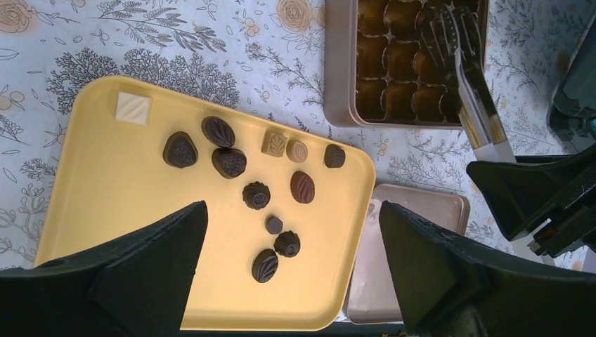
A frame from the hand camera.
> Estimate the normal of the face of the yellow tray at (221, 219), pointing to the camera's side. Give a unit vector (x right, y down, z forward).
(0.39, 0.10, -0.91)
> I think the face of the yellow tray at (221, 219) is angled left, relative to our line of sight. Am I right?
No.
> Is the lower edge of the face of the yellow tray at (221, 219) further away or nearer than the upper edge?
Further away.
